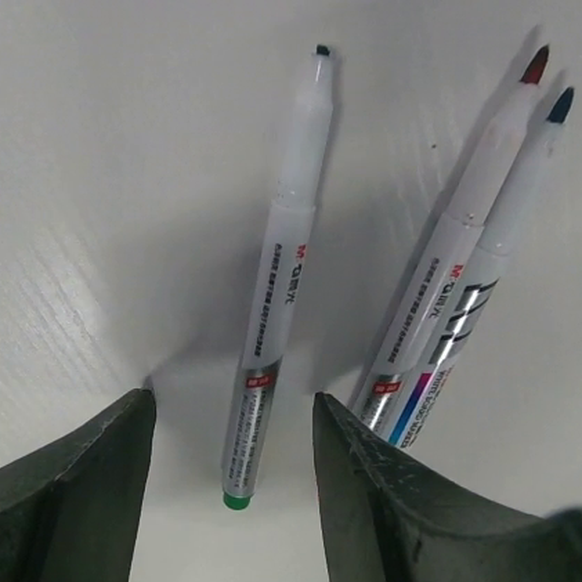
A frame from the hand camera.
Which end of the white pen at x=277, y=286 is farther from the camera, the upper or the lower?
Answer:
the lower end
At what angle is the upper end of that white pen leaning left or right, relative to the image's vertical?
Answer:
right by 12°
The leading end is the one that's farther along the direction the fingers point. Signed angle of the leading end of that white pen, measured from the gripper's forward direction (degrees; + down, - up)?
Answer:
-71
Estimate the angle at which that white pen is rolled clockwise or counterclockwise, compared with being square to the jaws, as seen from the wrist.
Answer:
clockwise by 11°
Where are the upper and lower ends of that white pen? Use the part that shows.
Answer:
x=327, y=46 and x=231, y=508
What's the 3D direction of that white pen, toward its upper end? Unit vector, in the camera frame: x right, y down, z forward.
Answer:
[0.20, -0.88, -0.42]
